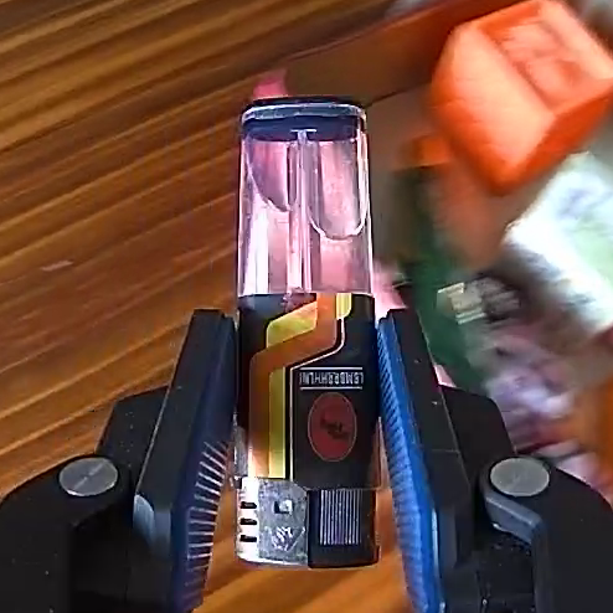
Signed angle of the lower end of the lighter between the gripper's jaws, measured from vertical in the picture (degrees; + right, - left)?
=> 1
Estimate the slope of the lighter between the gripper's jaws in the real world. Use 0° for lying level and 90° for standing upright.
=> 6°.
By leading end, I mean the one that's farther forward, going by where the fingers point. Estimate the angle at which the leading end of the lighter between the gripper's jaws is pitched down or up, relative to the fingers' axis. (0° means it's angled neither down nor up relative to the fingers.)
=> Up by 45°.
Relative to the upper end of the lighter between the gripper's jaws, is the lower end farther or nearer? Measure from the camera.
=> Nearer.
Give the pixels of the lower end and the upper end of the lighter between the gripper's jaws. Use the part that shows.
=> (x=311, y=568) and (x=303, y=100)
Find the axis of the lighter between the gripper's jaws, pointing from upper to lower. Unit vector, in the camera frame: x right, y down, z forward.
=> x=0.02, y=0.96, z=-0.28
